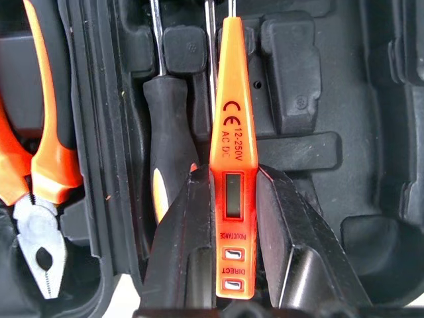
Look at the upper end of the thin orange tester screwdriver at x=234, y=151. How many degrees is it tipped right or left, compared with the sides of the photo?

1 deg left

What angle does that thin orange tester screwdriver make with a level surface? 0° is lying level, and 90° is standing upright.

2 deg

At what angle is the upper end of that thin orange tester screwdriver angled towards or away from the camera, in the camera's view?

4 deg towards the camera

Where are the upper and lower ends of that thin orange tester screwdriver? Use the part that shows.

x=231, y=0 and x=236, y=298

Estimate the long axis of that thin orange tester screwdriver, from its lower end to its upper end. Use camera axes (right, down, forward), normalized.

[-0.02, -1.00, -0.07]

